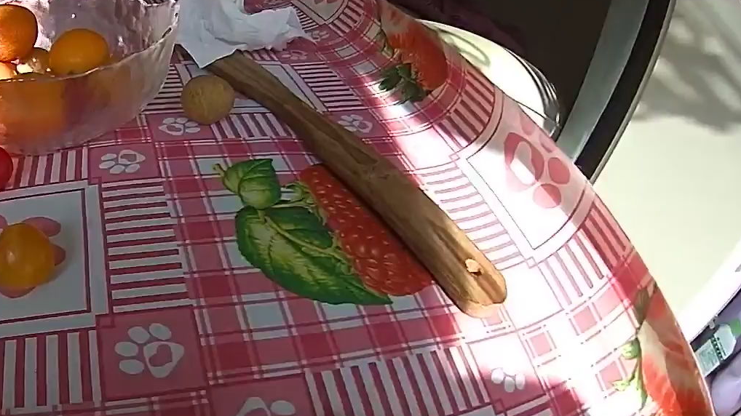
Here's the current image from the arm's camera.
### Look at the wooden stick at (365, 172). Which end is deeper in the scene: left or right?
The left end

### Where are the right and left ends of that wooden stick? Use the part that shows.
(495, 310) and (215, 56)

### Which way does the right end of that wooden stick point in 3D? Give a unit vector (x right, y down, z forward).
[0.65, 0.63, -0.43]

